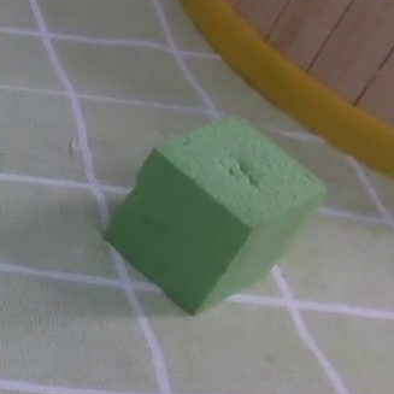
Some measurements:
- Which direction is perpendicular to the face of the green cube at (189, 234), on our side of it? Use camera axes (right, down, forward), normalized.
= x=-0.54, y=0.25, z=-0.80
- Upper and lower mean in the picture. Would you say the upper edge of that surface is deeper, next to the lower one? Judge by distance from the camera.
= No.
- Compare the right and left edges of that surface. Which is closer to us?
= Right.
